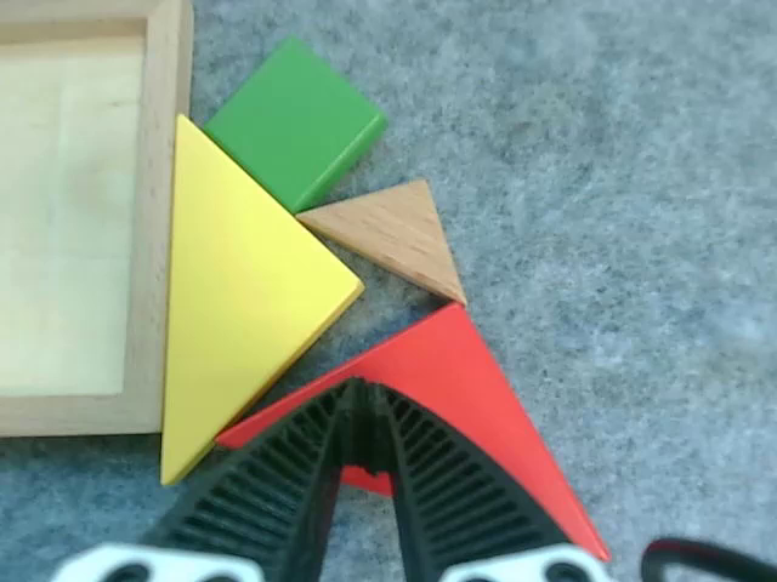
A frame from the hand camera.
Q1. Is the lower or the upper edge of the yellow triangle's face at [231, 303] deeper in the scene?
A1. upper

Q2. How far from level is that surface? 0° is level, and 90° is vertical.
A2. 1 degree

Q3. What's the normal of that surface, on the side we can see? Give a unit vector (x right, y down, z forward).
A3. (-0.06, -0.17, -0.98)

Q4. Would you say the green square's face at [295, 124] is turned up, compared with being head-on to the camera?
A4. yep

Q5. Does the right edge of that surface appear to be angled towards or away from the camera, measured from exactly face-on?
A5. towards

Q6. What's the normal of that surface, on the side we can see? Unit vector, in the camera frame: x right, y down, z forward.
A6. (-0.09, -0.13, -0.99)

